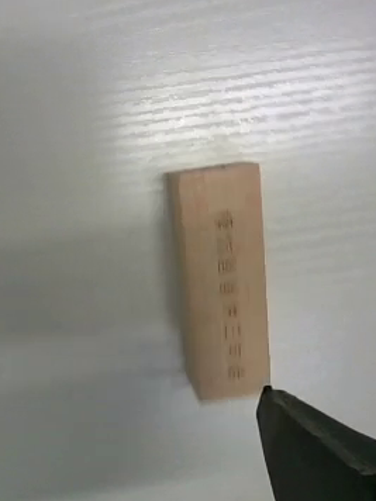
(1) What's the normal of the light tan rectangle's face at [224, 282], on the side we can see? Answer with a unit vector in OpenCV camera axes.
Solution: (0.20, 0.19, -0.96)
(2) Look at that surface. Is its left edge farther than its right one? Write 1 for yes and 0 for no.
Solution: 0
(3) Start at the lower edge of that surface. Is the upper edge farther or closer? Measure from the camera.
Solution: closer
